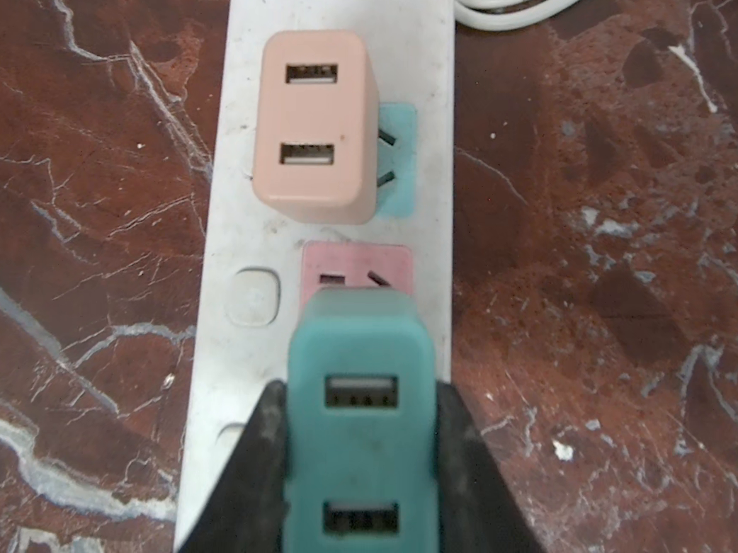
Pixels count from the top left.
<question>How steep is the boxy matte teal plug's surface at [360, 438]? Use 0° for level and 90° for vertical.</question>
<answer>5 degrees.</answer>
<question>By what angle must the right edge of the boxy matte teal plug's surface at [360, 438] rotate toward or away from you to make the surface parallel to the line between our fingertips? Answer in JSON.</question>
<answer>{"turn": "away", "degrees": 2}</answer>
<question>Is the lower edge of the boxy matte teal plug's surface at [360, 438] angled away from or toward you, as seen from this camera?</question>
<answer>Away.</answer>
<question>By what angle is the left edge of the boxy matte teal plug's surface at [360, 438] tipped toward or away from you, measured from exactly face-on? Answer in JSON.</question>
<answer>{"direction": "none", "degrees": 0}</answer>
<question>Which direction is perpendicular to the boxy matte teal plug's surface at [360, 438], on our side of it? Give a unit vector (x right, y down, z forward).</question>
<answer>[0.01, 0.10, -0.99]</answer>
